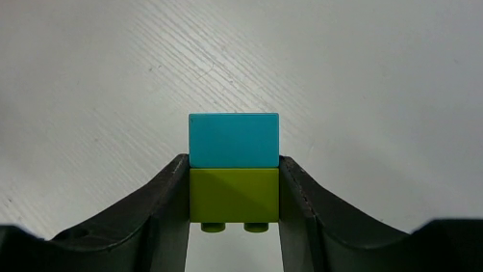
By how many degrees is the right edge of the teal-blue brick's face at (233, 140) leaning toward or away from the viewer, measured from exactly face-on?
0 degrees

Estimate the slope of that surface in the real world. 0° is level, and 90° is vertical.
13 degrees

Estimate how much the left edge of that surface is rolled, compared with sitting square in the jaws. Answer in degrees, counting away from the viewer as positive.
-1

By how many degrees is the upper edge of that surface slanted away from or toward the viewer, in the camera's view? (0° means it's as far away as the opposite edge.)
0 degrees

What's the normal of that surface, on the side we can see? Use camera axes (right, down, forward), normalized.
x=0.02, y=-0.01, z=-1.00

